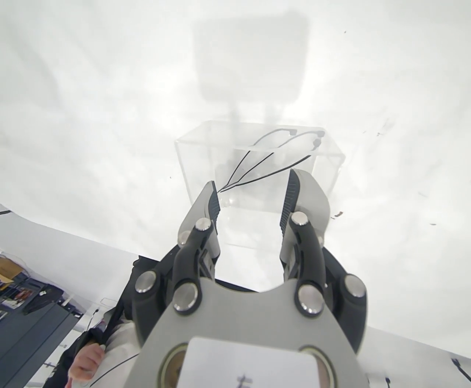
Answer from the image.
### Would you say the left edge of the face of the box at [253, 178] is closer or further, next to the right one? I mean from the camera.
further

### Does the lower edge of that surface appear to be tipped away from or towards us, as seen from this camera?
away from us

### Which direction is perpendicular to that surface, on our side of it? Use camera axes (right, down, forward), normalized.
x=-0.25, y=0.61, z=-0.75

